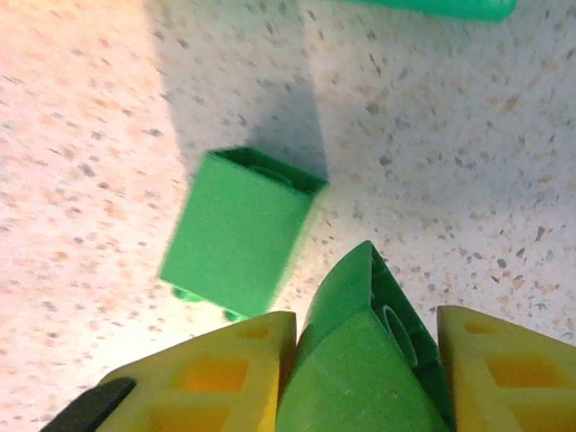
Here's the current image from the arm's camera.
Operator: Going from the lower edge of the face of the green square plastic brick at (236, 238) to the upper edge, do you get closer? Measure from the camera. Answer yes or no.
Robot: Yes.
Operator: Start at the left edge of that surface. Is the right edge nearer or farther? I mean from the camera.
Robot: Nearer.
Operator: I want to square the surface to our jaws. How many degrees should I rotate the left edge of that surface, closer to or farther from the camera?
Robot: Turn it closer to the camera by 3 degrees.
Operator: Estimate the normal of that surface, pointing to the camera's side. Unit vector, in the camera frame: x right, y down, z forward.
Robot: x=-0.21, y=0.20, z=-0.96
